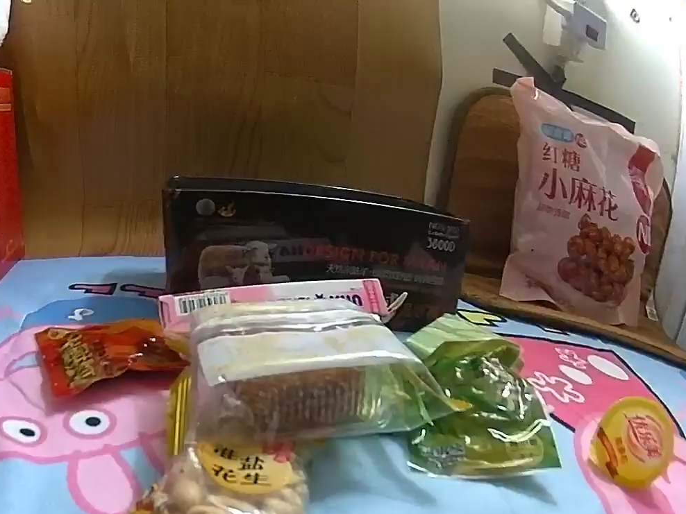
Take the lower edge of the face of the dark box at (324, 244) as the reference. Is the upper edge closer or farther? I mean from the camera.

closer

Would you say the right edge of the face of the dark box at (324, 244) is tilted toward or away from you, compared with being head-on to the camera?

away from me

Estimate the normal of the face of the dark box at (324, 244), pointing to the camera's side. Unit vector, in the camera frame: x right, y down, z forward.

x=0.28, y=0.20, z=-0.94

